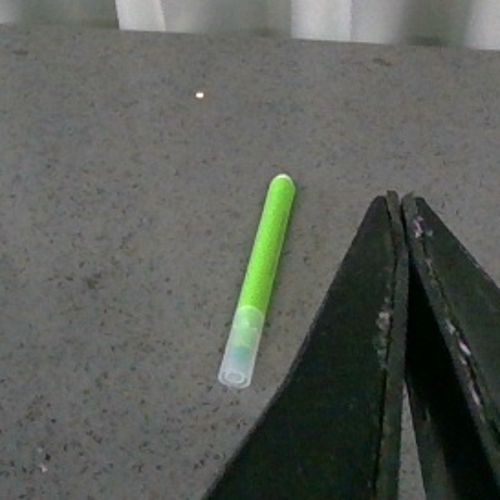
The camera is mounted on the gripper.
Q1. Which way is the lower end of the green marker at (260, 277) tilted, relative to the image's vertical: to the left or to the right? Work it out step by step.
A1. Ends: lower (233, 387); upper (285, 174)
Result: to the left

